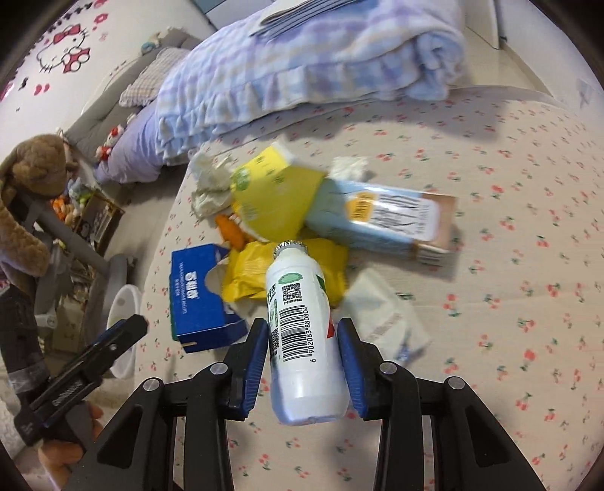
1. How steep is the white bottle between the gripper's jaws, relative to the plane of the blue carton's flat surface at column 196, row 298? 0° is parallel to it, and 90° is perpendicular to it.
8°.
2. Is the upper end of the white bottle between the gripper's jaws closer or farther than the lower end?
Farther.
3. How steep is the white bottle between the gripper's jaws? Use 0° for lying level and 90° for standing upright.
12°.
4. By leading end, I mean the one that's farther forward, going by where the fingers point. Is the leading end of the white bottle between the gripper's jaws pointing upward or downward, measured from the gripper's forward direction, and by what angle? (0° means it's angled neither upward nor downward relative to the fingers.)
Up by 38°.
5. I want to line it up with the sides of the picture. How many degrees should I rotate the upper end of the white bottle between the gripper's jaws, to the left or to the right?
Turn it right by 8°.
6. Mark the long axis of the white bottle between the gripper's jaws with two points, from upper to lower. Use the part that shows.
column 289, row 240 and column 313, row 423
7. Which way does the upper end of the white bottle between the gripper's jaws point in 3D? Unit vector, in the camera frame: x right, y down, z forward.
(-0.12, -0.73, 0.67)
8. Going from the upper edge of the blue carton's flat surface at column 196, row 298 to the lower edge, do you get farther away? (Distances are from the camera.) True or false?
False.
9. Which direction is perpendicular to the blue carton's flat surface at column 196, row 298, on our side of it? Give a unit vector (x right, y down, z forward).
(0.20, -0.57, -0.80)
